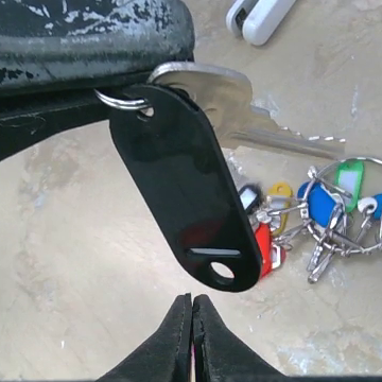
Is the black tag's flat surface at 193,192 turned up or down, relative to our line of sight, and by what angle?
Down by 33 deg.
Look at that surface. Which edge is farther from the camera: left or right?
The left edge.
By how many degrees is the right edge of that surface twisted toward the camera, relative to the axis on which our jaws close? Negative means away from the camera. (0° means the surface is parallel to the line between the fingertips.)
18
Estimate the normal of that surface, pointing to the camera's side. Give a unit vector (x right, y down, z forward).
(-0.31, 0.51, -0.80)
